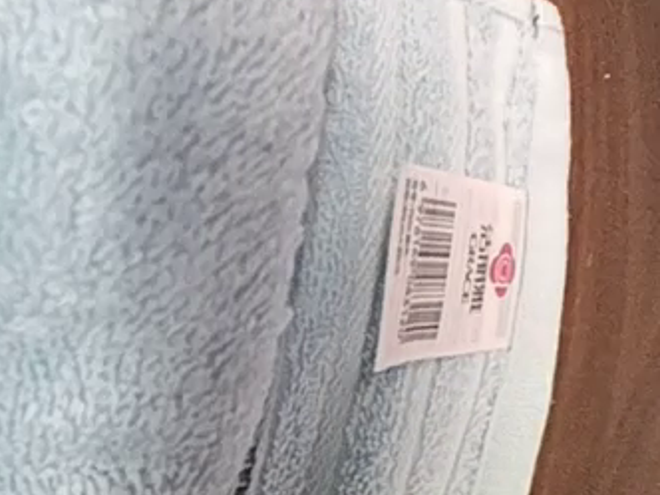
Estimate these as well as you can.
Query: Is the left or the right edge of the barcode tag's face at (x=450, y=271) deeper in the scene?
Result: Right
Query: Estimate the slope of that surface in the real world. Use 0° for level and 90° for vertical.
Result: 5 degrees
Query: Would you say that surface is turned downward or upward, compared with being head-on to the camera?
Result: Down
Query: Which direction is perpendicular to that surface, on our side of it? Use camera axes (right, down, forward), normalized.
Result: [0.54, 0.13, -0.83]
